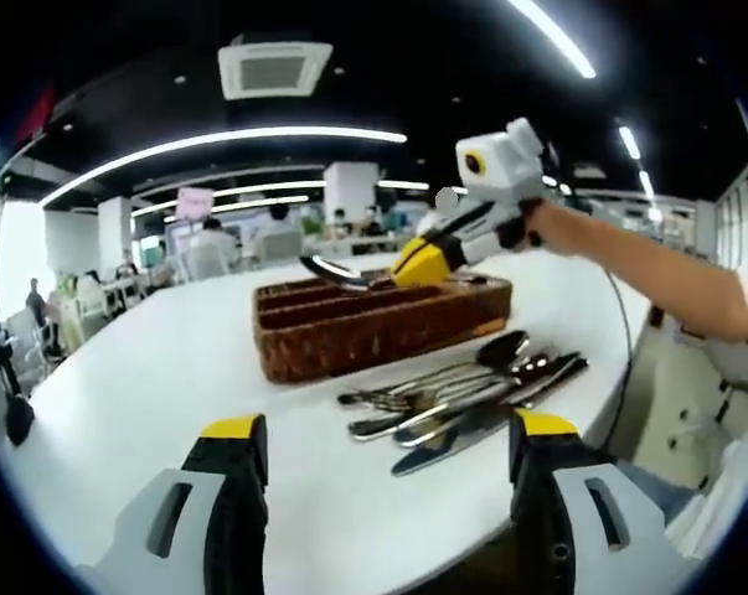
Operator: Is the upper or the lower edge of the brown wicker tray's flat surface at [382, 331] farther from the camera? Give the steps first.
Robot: Normal (right, down, forward): x=0.44, y=0.15, z=-0.89
Result: The lower edge.
